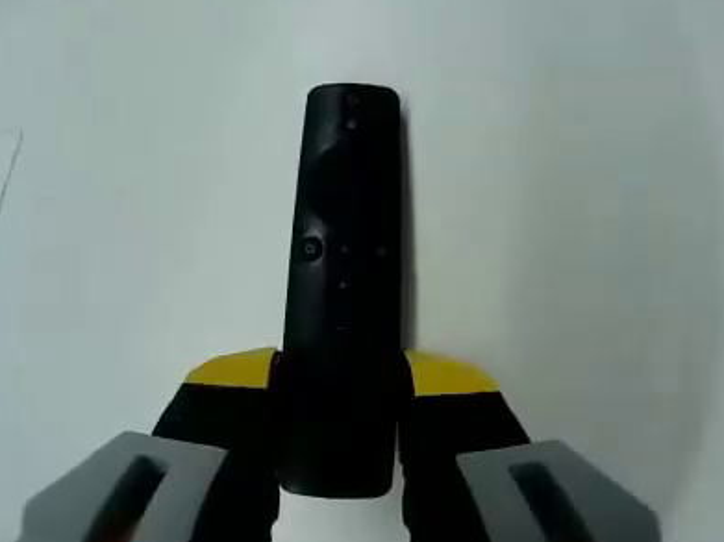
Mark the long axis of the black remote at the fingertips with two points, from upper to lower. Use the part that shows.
(356,84) and (328,496)
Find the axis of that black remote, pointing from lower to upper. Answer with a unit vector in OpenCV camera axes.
x=0.05, y=-0.98, z=0.18
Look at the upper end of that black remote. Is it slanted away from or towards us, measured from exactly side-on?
Away
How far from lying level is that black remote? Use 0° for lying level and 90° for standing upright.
6°
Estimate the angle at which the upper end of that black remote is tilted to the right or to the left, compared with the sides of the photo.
4° right
